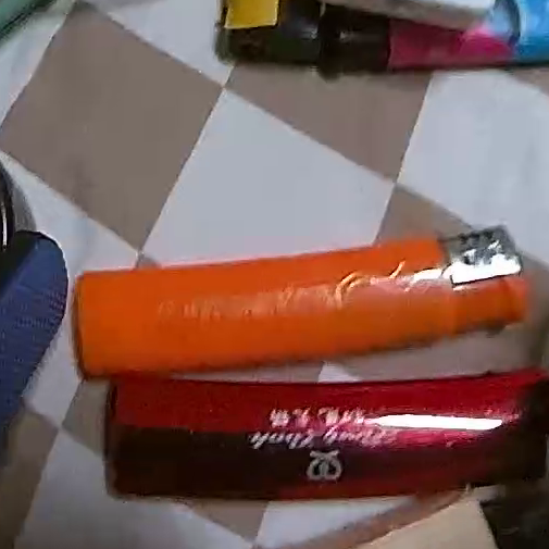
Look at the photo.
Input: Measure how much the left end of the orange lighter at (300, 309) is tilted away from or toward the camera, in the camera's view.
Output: 4° toward.
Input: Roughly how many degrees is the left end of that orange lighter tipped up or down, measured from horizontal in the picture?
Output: 7° down.
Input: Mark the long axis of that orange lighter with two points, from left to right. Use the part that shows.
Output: (73, 326) and (525, 273)
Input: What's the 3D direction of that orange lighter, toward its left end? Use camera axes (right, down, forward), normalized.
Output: [-0.99, 0.11, -0.03]
